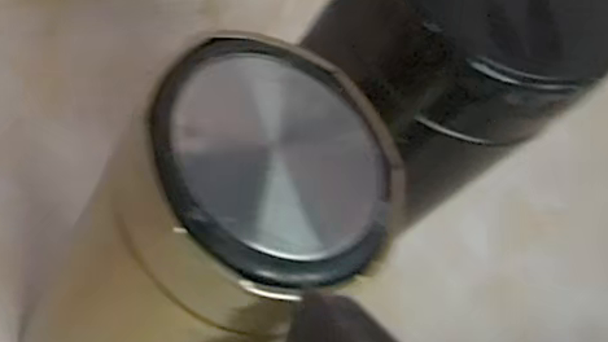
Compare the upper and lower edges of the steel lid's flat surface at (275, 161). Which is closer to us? lower
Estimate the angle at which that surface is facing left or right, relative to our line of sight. 22 degrees right
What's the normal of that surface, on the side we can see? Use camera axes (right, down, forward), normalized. [0.37, -0.37, -0.85]
